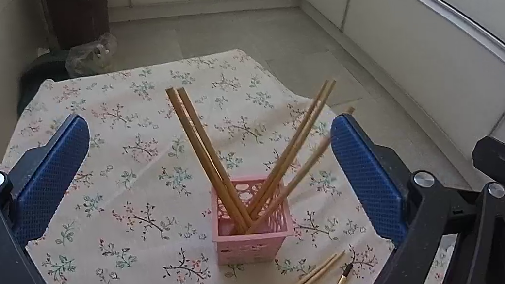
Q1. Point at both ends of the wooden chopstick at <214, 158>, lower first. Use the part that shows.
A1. <250, 226> and <180, 88>

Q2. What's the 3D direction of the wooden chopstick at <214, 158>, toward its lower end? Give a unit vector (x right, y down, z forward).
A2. [0.40, 0.85, 0.34]

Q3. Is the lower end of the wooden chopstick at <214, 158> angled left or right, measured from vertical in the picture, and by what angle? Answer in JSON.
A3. {"direction": "right", "degrees": 27}

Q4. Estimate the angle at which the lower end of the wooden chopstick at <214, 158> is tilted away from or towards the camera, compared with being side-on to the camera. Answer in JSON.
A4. {"direction": "away", "degrees": 21}

